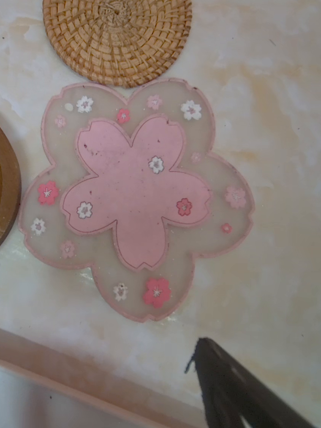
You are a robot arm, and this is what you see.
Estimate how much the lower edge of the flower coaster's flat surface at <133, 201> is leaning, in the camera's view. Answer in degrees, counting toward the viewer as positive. 11
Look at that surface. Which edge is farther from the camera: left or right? the right edge
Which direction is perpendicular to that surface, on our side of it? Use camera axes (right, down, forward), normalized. x=0.36, y=-0.14, z=-0.92
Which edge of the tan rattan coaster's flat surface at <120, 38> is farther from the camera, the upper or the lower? the upper edge
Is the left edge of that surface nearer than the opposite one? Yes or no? yes
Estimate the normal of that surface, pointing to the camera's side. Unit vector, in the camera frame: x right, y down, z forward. x=0.36, y=-0.11, z=-0.93
